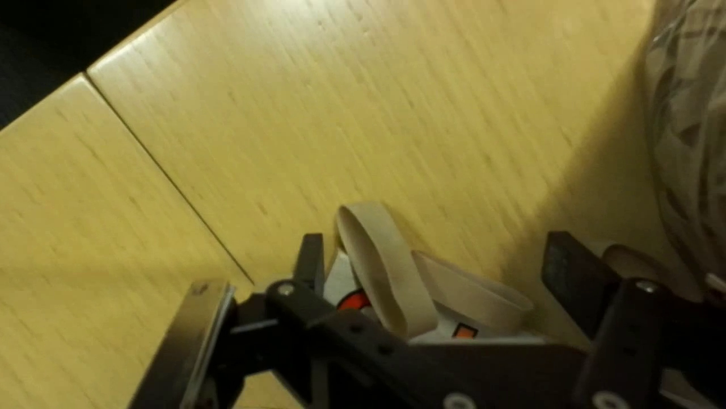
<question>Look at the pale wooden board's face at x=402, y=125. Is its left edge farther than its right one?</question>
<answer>no</answer>
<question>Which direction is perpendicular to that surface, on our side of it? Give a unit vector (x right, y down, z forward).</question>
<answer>[0.09, 0.17, -0.98]</answer>
